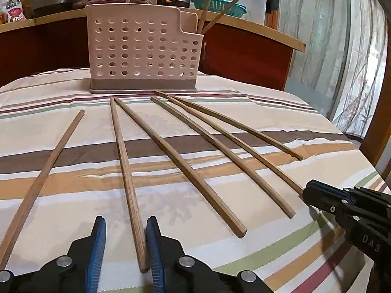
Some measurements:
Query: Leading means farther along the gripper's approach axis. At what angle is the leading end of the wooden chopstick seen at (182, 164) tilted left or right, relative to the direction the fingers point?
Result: Left by 26°.
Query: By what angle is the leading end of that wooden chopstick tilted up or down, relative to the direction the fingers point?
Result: Up by 27°.
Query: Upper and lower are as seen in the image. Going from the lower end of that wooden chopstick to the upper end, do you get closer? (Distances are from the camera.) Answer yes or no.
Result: No.
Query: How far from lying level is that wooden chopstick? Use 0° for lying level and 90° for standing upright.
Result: 0°.
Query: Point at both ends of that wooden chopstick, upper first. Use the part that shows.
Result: (113, 97) and (244, 235)
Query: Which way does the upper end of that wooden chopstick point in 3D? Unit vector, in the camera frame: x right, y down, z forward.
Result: [-0.62, -0.54, 0.57]
